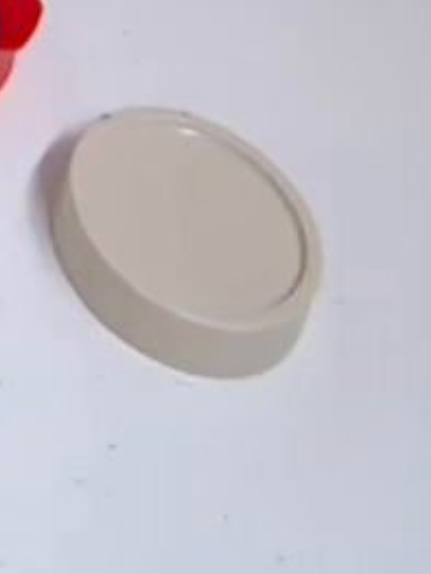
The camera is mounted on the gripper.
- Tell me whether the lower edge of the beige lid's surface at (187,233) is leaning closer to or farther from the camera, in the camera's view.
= closer to the camera
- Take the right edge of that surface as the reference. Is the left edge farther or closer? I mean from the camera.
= closer
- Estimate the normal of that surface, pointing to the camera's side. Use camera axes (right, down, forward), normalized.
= [0.33, -0.64, -0.70]
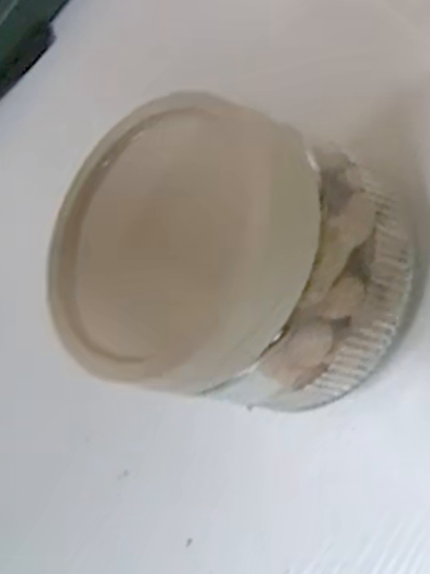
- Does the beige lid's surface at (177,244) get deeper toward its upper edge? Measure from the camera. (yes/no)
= yes
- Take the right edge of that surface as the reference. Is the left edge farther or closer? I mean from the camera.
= farther
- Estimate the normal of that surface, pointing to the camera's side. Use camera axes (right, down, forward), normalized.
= [-0.67, -0.24, -0.70]
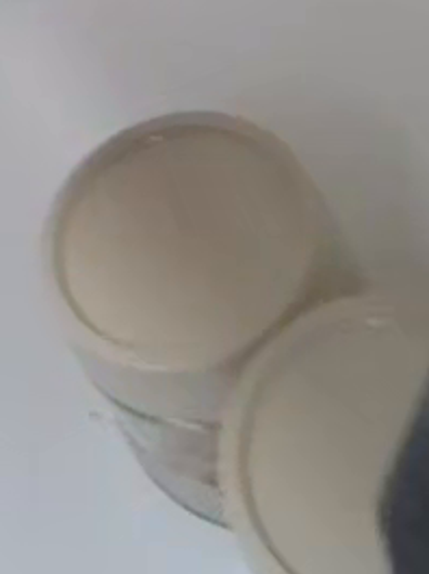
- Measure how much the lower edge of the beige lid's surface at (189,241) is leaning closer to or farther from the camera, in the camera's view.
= 38 deg closer to the camera
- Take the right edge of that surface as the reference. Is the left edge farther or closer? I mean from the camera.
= farther
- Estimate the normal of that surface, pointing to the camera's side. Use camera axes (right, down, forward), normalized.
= [-0.33, -0.56, -0.76]
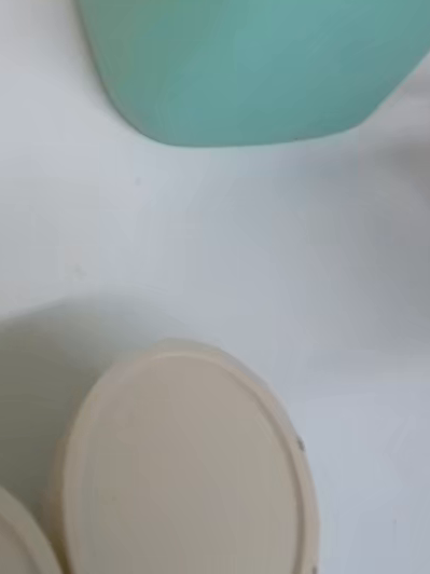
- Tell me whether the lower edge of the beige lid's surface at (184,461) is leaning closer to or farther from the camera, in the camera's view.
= closer to the camera
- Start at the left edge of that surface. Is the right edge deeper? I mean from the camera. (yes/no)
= yes
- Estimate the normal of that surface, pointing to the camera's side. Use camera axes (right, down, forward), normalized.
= [0.33, -0.47, -0.82]
